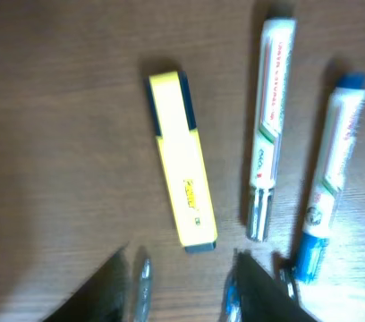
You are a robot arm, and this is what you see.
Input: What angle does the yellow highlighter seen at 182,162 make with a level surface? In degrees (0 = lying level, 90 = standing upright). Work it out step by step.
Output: Ends: lower 199,252; upper 165,73
Axis, upper to lower (right, down, forward): (0.17, 0.93, 0.33)
Up: (-0.02, 0.31, -0.95)
Result: 2 degrees.
